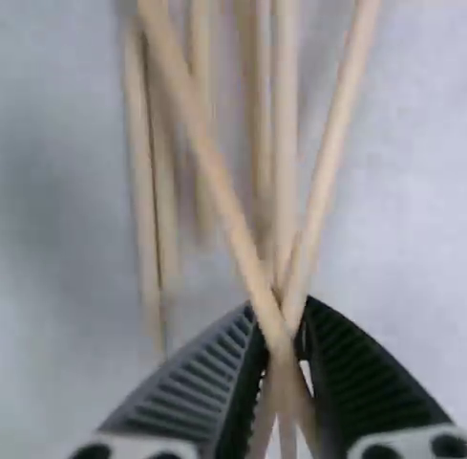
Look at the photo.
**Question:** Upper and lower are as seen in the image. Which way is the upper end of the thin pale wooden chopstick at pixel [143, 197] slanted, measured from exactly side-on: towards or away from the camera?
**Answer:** Towards.

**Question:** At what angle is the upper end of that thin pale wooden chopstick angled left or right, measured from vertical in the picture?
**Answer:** 4 deg left.

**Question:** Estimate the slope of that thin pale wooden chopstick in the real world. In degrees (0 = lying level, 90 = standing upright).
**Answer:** 0 deg.

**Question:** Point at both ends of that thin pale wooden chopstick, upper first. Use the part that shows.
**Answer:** [129, 23] and [156, 360]

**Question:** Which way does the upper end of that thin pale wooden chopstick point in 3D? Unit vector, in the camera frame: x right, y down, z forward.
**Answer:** [0.01, -0.91, -0.42]

